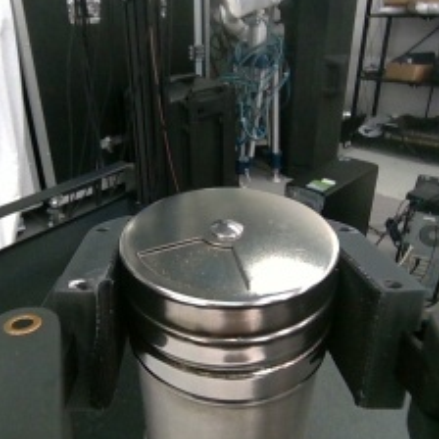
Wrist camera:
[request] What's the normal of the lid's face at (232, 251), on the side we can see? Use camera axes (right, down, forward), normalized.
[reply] (0.02, -0.87, -0.49)
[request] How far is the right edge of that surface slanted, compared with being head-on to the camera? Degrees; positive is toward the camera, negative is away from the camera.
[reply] -4
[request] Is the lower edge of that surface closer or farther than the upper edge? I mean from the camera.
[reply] closer
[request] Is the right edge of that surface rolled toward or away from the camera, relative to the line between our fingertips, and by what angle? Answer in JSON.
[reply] {"direction": "toward", "degrees": 2}
